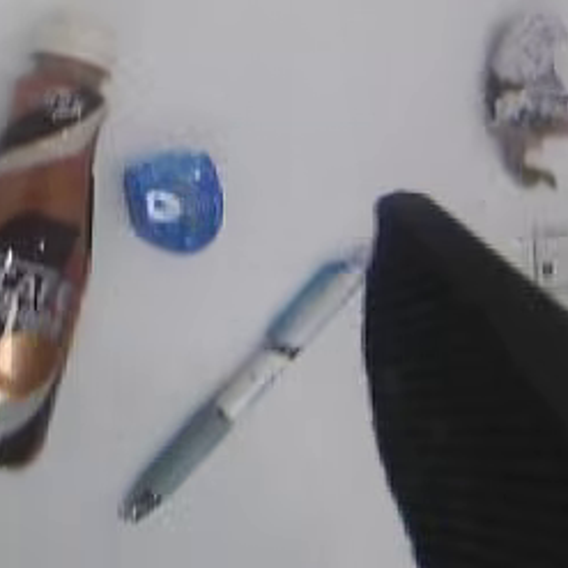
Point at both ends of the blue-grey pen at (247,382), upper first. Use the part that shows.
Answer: (363,250) and (126,522)
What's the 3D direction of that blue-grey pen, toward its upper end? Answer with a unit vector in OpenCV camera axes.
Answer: x=0.66, y=-0.72, z=0.20
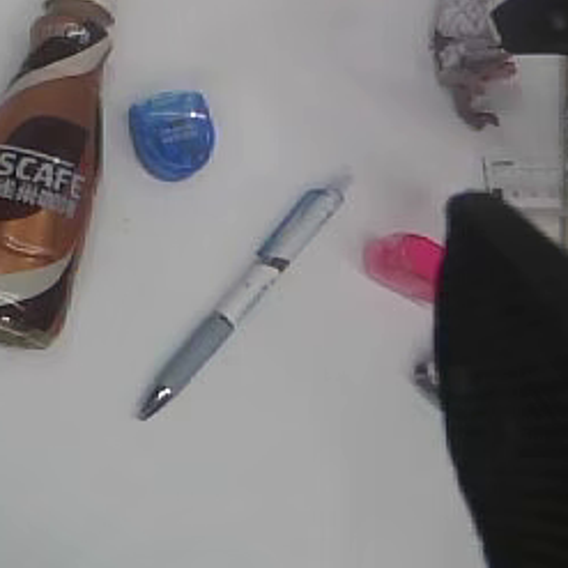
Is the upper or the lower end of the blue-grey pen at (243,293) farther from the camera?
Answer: upper
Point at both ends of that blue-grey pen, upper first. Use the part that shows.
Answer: (342,175) and (140,418)
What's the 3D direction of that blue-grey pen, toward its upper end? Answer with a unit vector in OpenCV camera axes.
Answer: x=0.62, y=-0.73, z=0.31
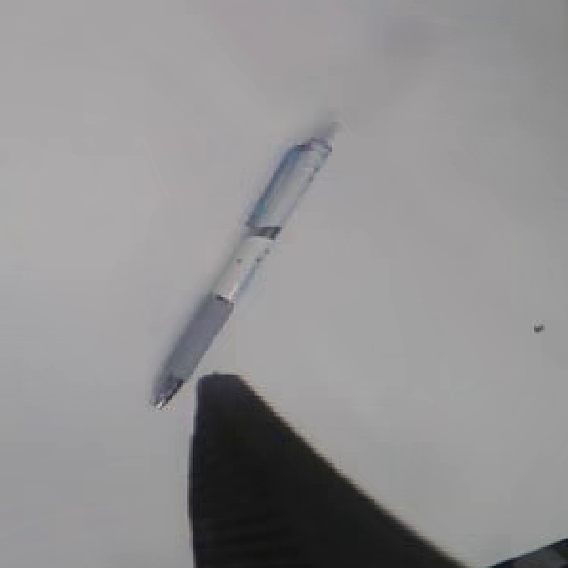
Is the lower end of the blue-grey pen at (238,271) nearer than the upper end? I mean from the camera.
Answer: yep
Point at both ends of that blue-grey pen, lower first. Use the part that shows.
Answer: (158,407) and (319,134)
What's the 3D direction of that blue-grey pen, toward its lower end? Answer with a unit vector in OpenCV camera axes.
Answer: x=-0.49, y=0.86, z=-0.16
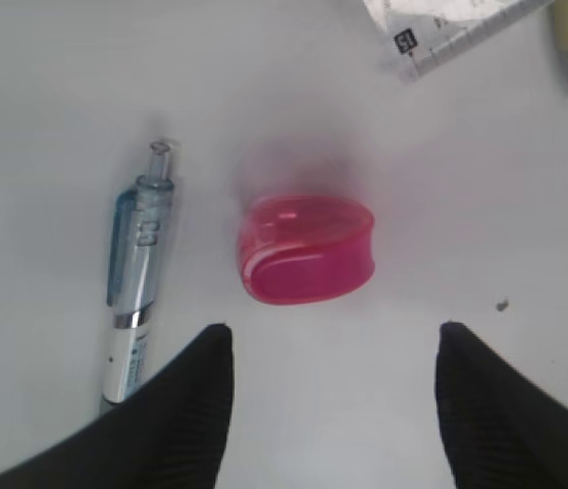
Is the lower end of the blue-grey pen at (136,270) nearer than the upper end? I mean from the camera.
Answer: nope
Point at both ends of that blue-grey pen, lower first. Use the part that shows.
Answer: (118,410) and (152,140)
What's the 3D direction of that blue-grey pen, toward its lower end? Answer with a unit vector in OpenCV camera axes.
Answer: x=-0.21, y=0.88, z=0.42
